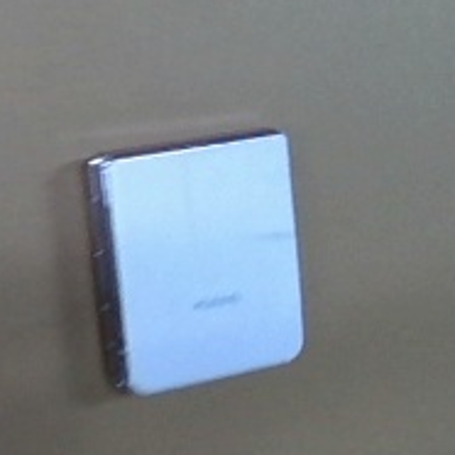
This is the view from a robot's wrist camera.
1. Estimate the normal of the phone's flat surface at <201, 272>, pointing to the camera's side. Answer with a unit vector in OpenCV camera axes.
x=0.52, y=0.10, z=-0.85
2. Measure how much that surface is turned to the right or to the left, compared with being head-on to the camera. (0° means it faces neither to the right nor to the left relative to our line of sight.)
30 deg right
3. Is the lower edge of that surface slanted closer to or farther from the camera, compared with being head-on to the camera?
farther
